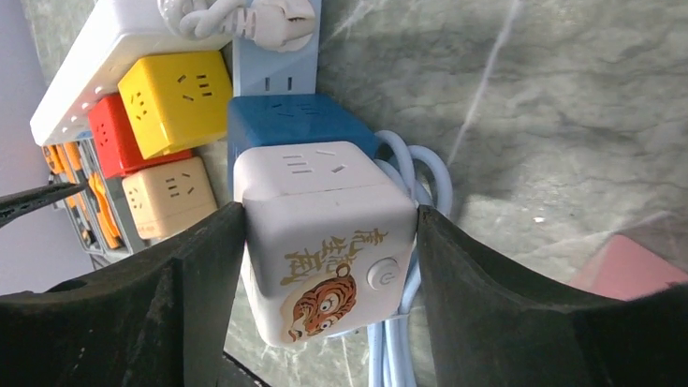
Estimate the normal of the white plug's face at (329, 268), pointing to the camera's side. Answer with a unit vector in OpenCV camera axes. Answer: (0.34, 0.46, -0.82)
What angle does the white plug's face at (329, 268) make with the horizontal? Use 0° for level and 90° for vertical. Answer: 60 deg
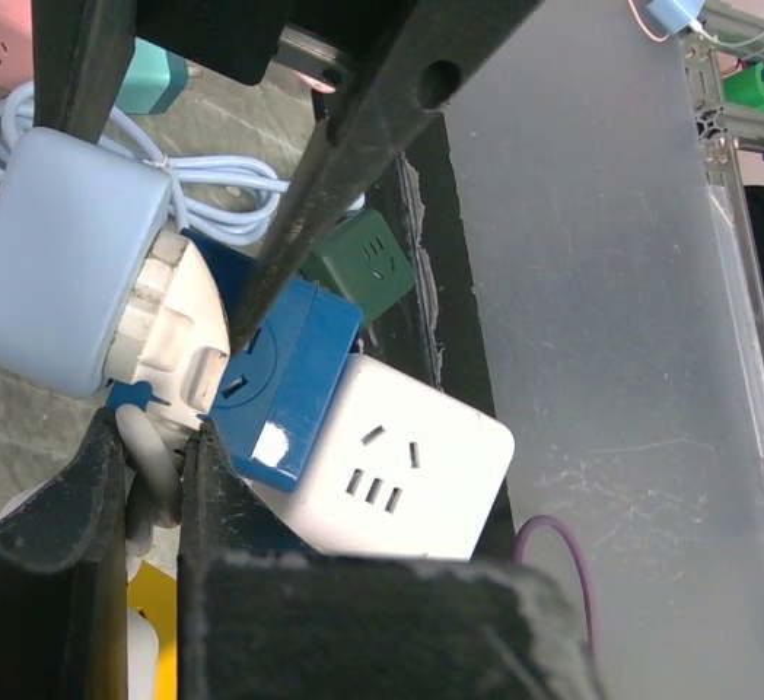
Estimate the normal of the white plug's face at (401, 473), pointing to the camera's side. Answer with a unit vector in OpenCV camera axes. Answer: (0.39, -0.08, -0.92)
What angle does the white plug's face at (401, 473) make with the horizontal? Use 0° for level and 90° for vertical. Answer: 20 deg
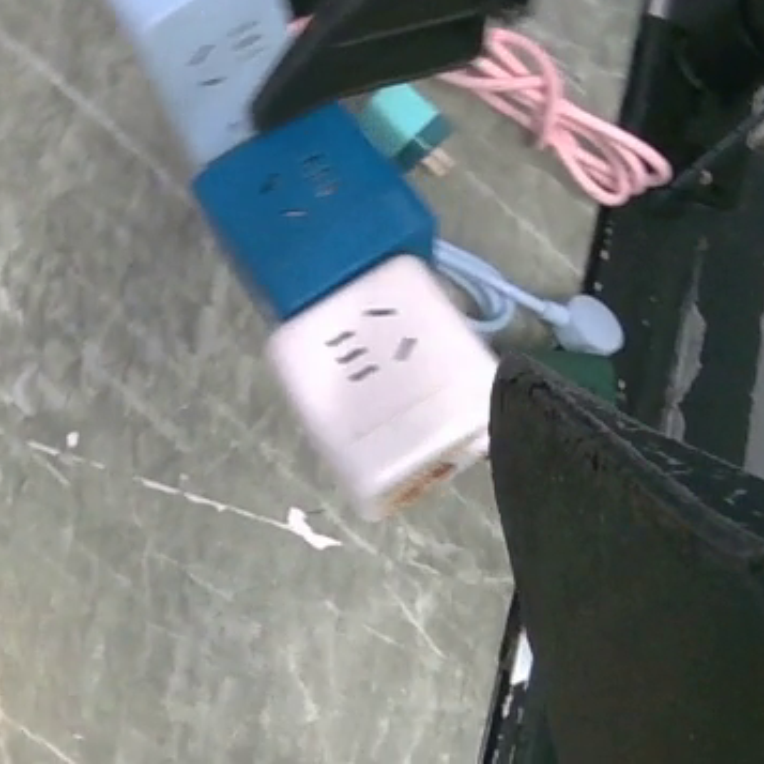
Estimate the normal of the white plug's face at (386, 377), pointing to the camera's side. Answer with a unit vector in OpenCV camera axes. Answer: (-0.03, -0.26, -0.96)
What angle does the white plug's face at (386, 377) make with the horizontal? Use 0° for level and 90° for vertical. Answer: 24 deg
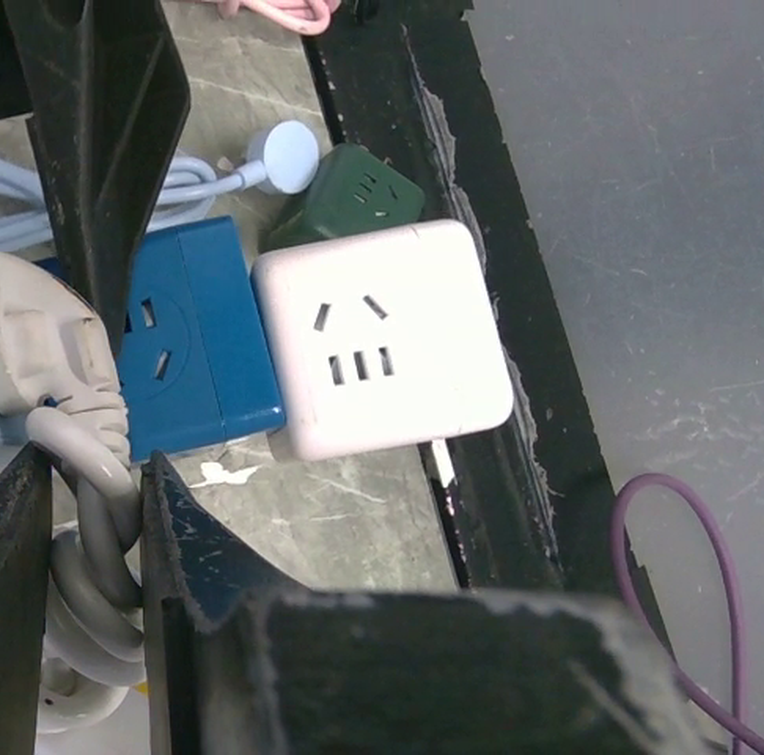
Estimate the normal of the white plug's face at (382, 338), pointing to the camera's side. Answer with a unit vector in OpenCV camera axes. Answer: (0.28, -0.08, -0.96)
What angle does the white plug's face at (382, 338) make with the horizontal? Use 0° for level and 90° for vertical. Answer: 18 deg
